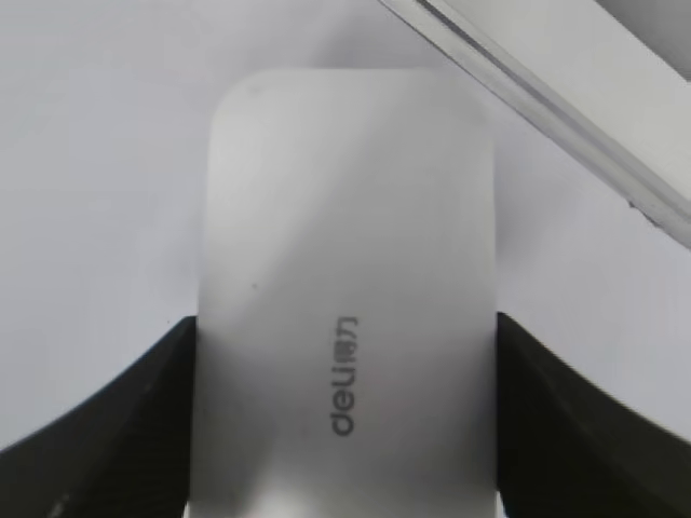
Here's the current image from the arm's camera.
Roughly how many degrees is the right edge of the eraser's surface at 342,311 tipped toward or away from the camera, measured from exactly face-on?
1 deg toward the camera
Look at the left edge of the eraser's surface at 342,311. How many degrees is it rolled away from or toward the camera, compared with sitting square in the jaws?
2 deg away from the camera
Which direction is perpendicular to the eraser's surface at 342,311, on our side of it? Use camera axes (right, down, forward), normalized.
[-0.01, -0.09, -1.00]
